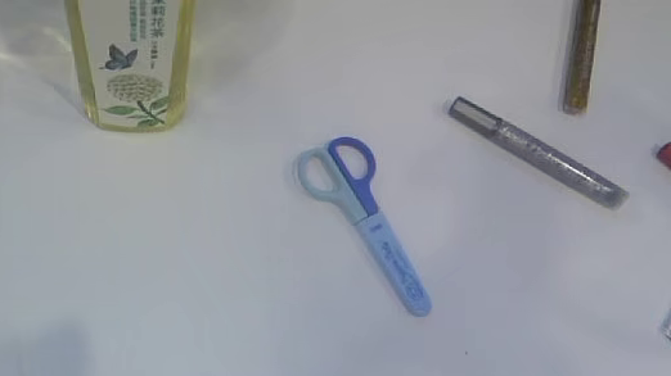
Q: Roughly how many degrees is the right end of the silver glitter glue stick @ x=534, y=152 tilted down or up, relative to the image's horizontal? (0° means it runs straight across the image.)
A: 31° down.
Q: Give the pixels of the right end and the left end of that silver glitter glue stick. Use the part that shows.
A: x=622, y=204 and x=452, y=104
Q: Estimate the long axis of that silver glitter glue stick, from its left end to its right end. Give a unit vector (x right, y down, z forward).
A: x=0.86, y=0.51, z=0.05
